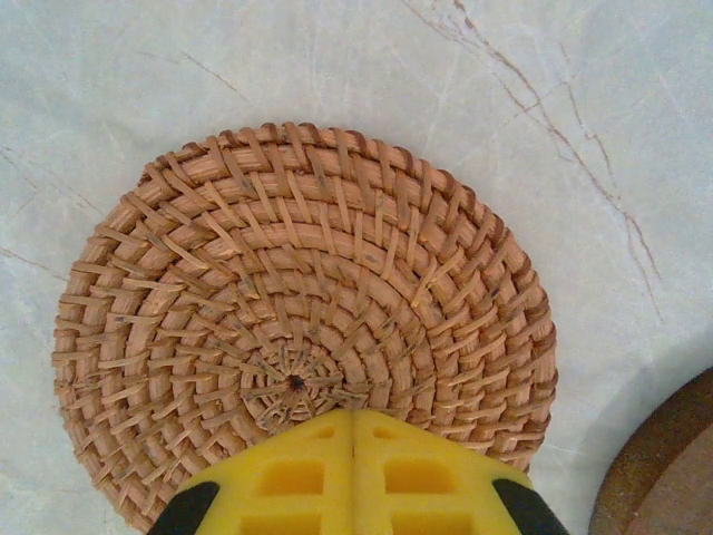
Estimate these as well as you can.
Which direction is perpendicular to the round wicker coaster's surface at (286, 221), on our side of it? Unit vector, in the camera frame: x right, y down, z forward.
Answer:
(0.02, 0.22, -0.98)
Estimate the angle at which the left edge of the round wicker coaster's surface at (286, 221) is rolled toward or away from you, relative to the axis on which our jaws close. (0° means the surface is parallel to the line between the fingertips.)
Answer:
0 degrees
